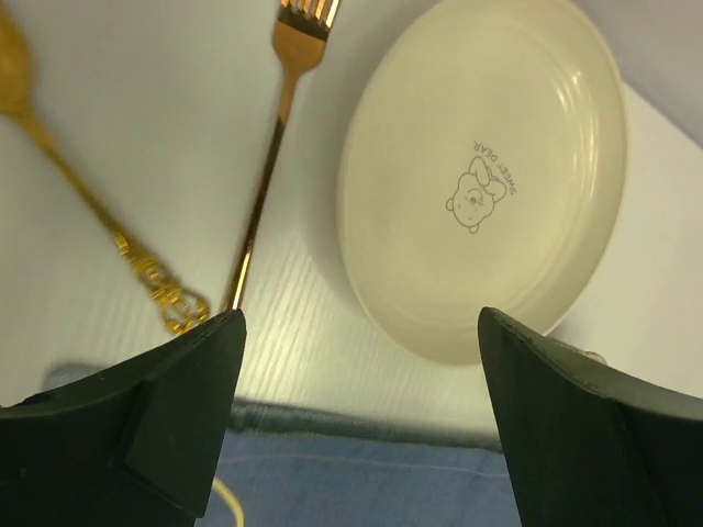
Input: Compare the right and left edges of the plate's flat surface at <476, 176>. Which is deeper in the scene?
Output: right
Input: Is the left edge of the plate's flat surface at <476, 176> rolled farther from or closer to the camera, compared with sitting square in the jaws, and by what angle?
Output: 27 deg closer
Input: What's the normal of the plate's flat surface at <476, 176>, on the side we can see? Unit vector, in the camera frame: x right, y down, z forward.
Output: [0.43, 0.25, -0.87]
